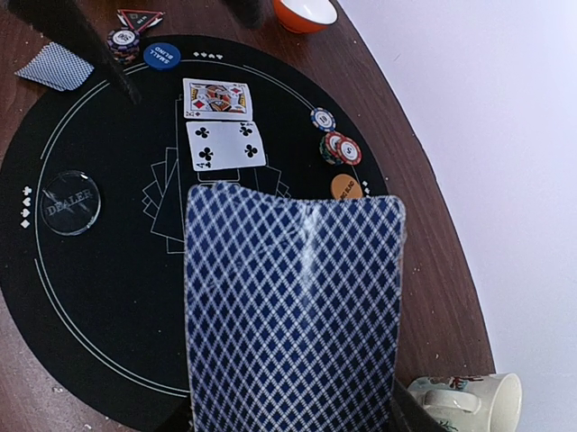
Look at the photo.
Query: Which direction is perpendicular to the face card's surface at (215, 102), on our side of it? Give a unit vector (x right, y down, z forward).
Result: x=0.46, y=-0.27, z=-0.85
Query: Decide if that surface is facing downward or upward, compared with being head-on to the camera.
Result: Upward
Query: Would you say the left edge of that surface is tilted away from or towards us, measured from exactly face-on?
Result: Towards us
